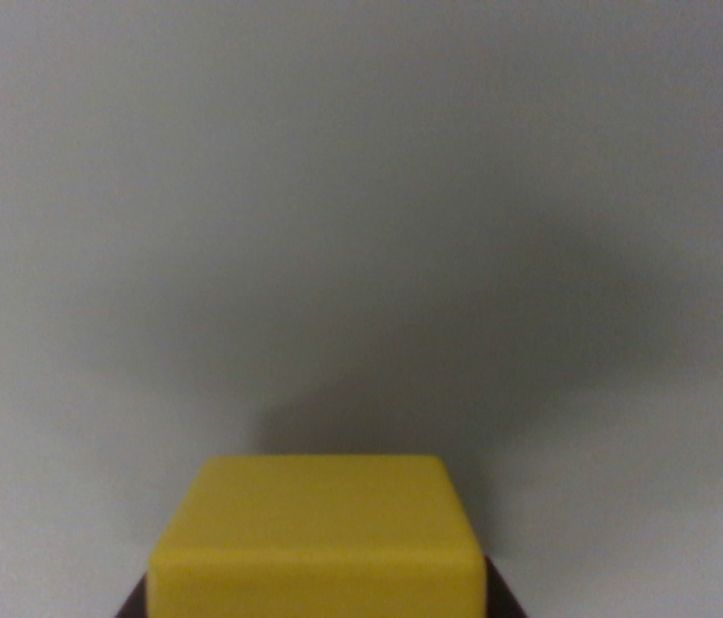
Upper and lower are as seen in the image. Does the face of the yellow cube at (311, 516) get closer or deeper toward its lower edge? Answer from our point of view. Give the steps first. Normal (right, down, forward): x=0.00, y=-0.99, z=-0.13
Result: Closer.
